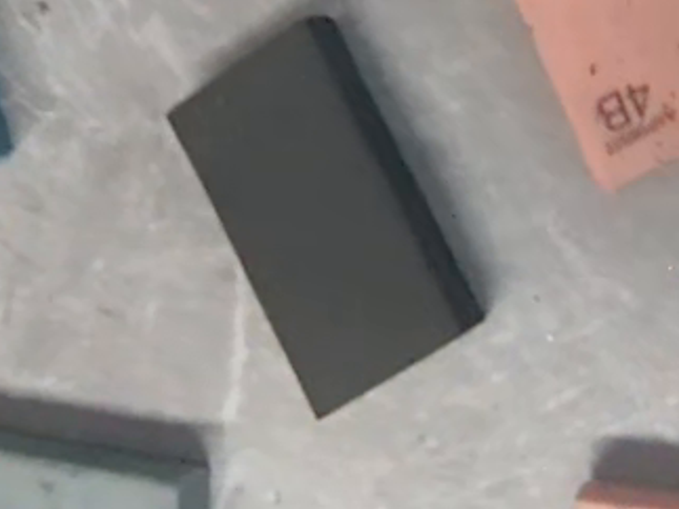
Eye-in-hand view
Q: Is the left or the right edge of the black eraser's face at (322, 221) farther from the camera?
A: left
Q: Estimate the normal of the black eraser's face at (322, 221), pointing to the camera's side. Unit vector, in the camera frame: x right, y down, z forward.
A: (-0.38, 0.12, -0.92)
